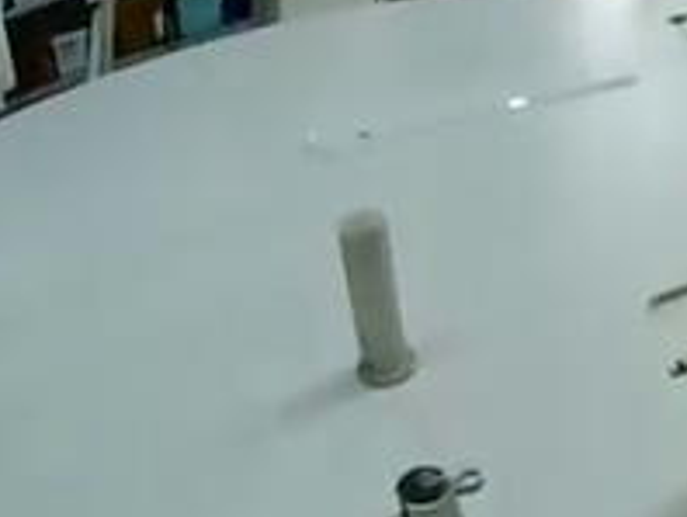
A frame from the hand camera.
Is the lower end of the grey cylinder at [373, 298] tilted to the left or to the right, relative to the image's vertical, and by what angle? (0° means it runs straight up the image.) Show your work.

Ends: lower [390, 385]; upper [361, 210]
Result: 10° to the right

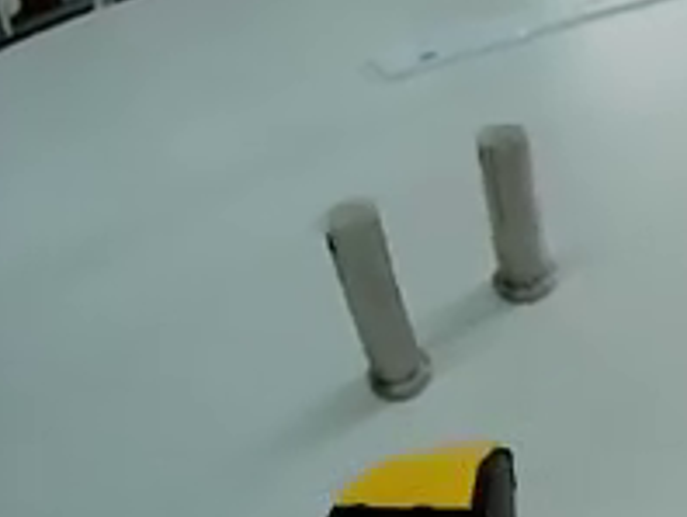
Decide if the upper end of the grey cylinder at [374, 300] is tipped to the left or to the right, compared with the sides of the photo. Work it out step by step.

Ends: upper [347, 202]; lower [409, 396]
Result: To the left

